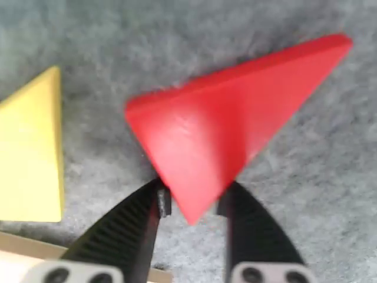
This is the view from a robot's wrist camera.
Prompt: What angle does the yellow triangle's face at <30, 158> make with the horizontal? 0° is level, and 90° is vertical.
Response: 1 degree

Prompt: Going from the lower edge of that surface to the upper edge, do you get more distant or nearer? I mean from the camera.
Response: Nearer

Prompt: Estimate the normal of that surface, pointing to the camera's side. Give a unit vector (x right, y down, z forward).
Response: [0.07, 0.64, -0.76]

